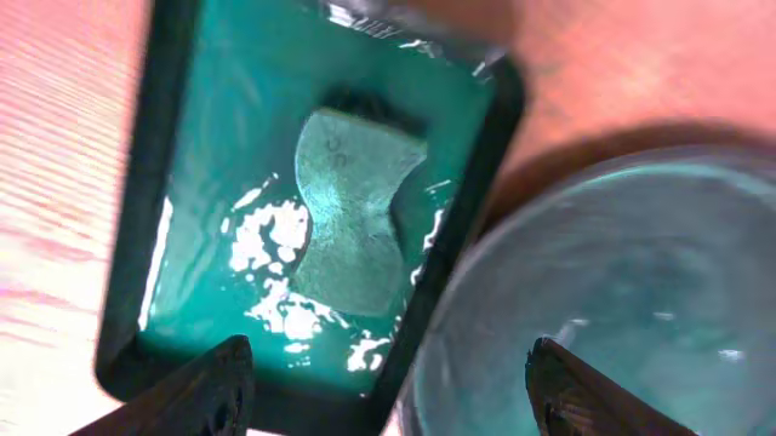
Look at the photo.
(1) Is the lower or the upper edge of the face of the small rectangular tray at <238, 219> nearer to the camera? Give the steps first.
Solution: Normal (right, down, forward): (0.07, 0.31, -0.95)
Result: the upper edge
